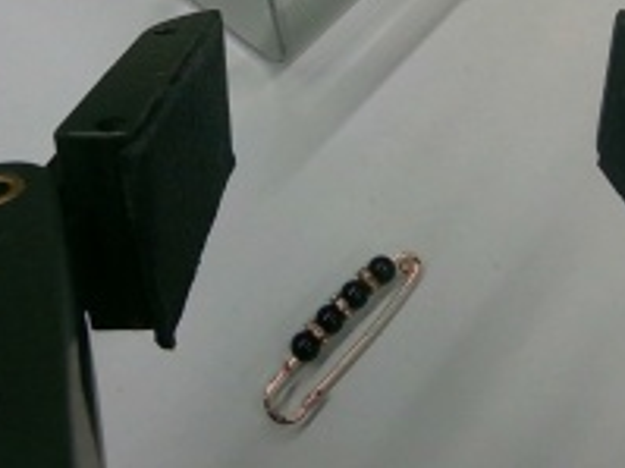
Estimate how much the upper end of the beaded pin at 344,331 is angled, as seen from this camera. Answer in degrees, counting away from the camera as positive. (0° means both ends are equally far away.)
3

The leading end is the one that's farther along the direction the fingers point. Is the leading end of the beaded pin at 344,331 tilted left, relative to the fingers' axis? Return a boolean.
False

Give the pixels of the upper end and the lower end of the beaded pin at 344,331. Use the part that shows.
411,251 and 271,416

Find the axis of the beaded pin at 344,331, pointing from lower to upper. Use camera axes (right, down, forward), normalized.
(0.68, -0.73, 0.12)

